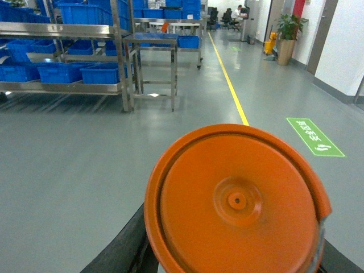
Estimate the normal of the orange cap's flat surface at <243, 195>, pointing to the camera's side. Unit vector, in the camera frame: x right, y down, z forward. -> x=-0.05, y=-0.11, z=-0.99
